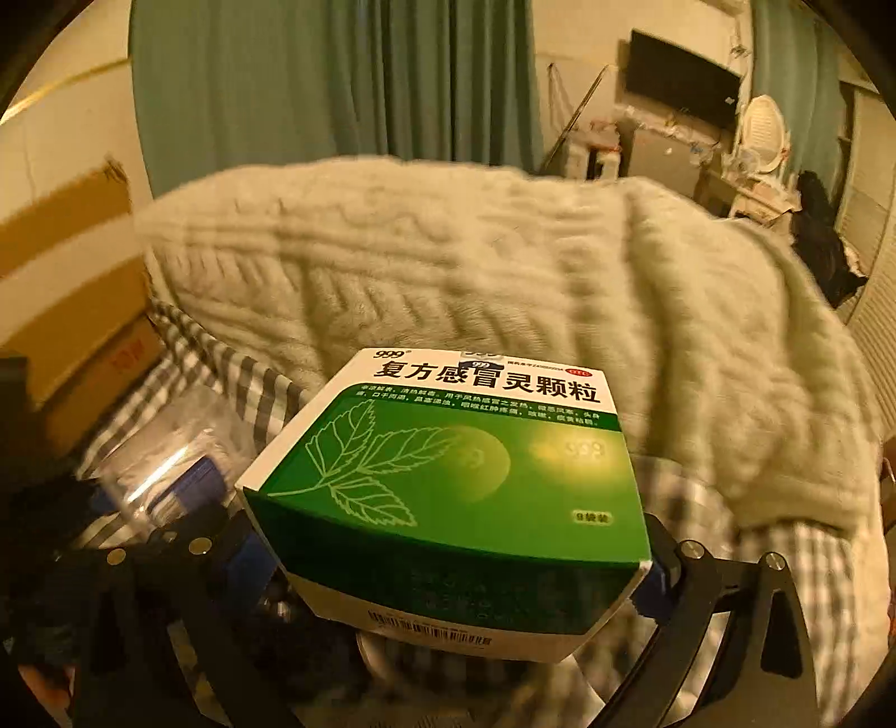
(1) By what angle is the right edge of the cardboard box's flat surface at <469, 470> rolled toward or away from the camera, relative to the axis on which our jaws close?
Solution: 1° away.
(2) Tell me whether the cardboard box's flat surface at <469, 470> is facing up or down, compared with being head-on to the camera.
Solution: Up.
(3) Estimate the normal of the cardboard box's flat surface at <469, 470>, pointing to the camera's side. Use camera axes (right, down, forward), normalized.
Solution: [0.02, -0.88, -0.48]
